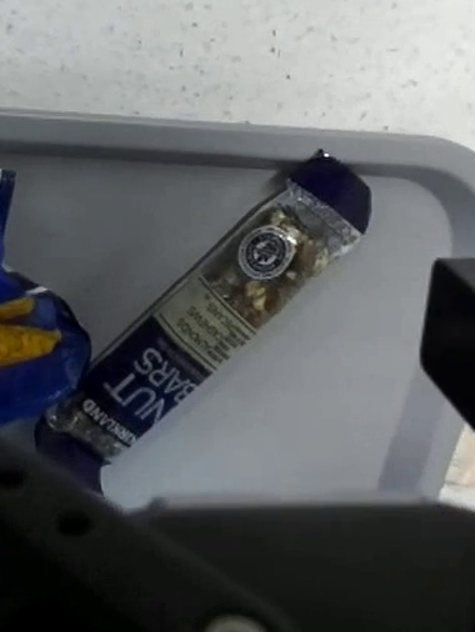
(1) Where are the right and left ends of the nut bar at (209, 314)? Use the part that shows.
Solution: (357, 177) and (67, 447)
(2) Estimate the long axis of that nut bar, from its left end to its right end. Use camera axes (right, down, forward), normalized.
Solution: x=0.72, y=-0.69, z=-0.06
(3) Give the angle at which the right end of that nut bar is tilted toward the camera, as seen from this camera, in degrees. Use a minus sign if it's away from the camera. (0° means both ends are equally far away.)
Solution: 5
